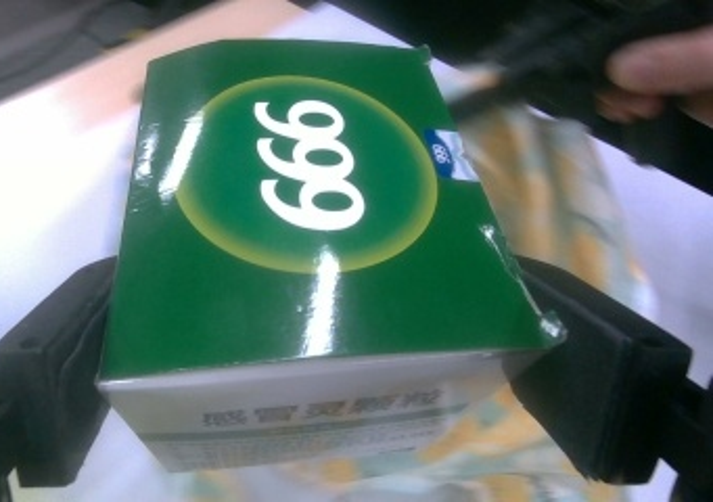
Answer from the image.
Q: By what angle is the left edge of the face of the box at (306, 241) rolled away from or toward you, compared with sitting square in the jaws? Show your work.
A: Normal (right, down, forward): (0.21, -0.48, -0.85)
Line between the fingertips: (0.98, 0.00, 0.19)
Result: toward by 3 deg
